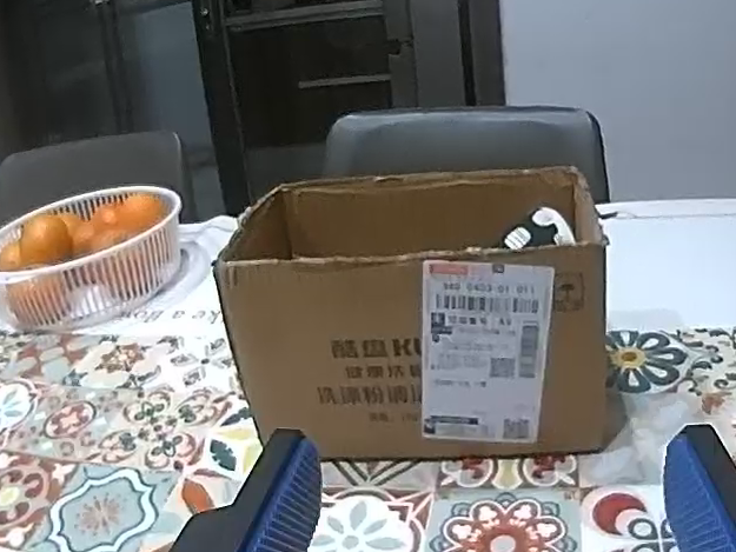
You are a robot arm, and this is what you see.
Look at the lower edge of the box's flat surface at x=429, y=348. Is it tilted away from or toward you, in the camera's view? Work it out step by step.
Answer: Normal (right, down, forward): x=-0.17, y=0.45, z=-0.88
Result: Away
